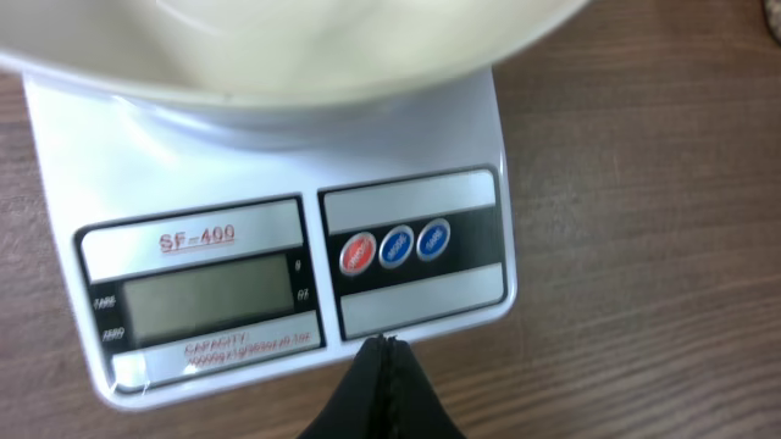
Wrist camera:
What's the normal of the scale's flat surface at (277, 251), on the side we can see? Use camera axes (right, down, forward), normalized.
x=0.26, y=0.09, z=-0.96
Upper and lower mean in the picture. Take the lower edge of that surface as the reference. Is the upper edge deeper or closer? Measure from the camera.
Closer.
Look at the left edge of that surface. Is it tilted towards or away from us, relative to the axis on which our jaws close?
Towards.
